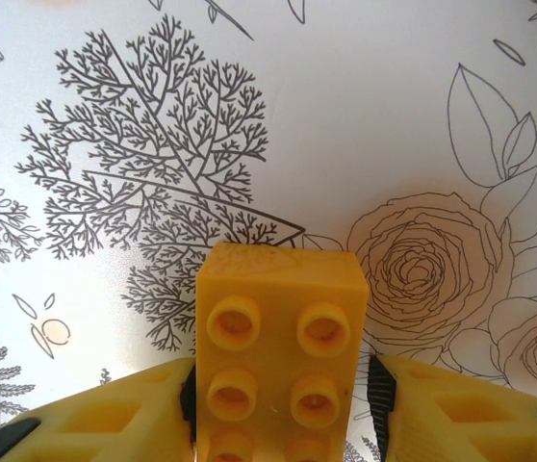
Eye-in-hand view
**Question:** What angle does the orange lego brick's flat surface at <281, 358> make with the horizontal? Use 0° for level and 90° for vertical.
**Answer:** 1 deg

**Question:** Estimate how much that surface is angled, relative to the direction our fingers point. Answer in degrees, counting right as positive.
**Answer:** -1

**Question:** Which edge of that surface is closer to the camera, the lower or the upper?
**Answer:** The upper edge

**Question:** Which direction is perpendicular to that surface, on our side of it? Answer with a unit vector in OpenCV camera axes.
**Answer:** (-0.05, 0.28, -0.96)

